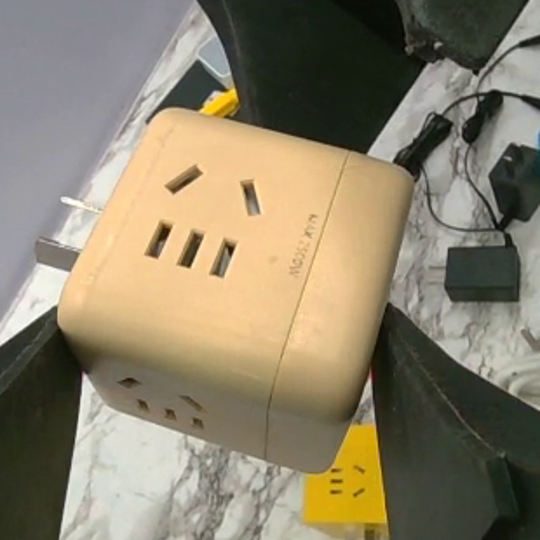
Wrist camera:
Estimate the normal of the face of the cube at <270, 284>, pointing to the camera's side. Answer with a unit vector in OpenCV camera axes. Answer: [-0.02, -0.42, -0.91]
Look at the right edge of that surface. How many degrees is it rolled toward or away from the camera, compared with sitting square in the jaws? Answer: 2 degrees toward
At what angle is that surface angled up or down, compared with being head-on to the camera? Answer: 24 degrees up
